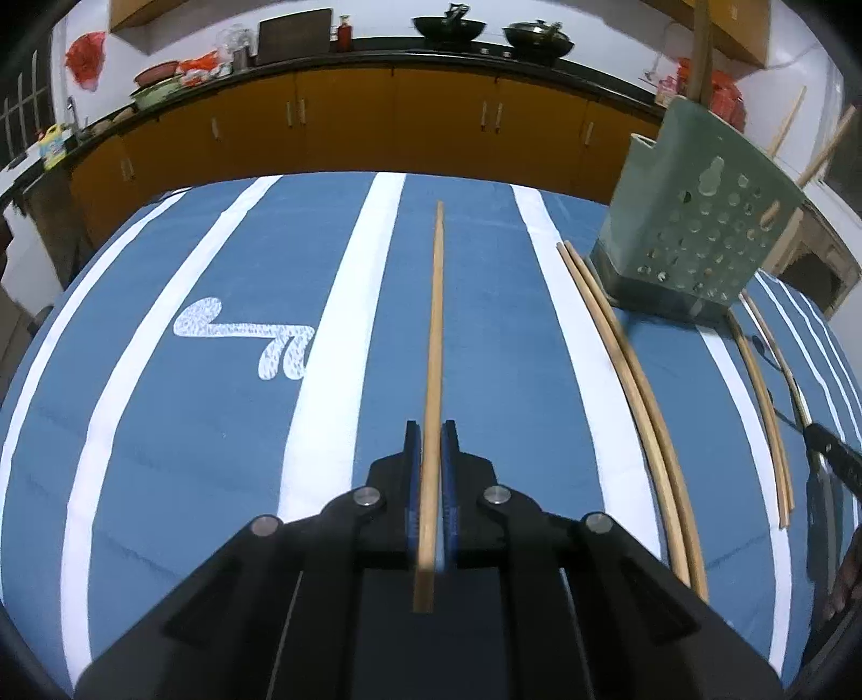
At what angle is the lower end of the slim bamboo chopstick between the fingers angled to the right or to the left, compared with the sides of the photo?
2° left.
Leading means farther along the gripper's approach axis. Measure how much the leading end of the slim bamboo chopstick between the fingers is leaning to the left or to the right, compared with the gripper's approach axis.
3° right.
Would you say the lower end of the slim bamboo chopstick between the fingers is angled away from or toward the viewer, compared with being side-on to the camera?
Toward.
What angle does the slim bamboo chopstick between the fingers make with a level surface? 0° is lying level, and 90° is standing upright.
3°.
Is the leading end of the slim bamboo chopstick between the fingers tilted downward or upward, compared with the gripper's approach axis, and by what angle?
33° up.
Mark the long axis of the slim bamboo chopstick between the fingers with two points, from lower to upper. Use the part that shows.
<425, 612> and <440, 202>
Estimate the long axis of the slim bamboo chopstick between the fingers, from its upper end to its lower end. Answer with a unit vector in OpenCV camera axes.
x=-0.03, y=0.74, z=-0.67
